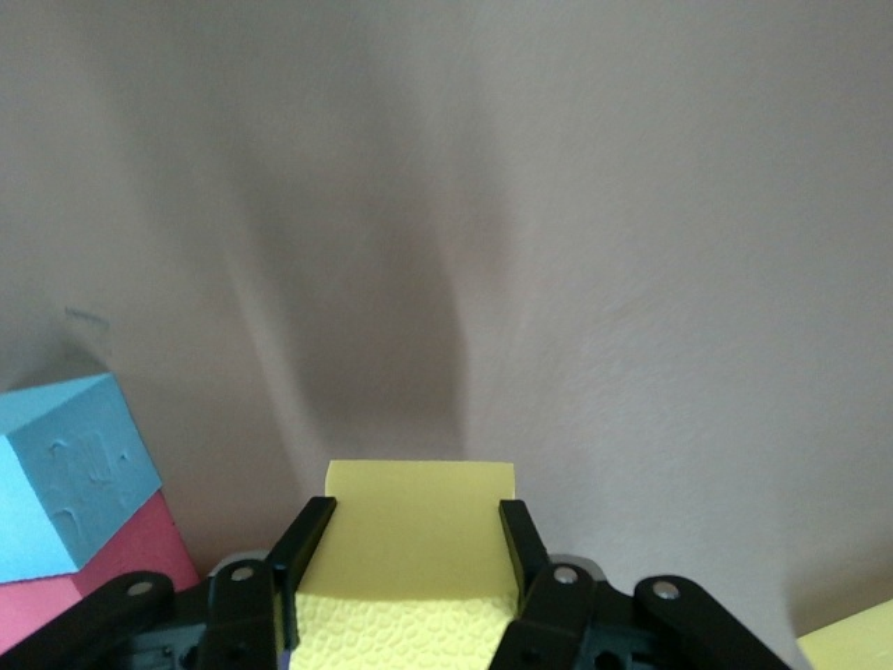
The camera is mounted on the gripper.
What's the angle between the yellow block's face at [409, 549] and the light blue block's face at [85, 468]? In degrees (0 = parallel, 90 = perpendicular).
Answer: 75 degrees
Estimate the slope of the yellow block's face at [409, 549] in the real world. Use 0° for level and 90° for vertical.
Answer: 86 degrees
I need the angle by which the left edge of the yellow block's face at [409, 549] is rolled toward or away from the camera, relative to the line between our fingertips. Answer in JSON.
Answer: {"direction": "toward", "degrees": 2}
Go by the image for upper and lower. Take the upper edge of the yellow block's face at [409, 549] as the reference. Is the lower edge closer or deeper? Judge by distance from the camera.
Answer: closer
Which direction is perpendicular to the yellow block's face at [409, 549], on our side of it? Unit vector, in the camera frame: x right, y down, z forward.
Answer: (0.02, -0.92, -0.38)
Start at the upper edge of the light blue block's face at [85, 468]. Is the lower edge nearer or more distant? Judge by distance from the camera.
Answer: nearer
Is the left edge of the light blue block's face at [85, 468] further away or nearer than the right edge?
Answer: nearer
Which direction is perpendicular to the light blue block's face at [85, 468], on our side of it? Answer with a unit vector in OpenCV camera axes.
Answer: (0.97, -0.20, -0.14)
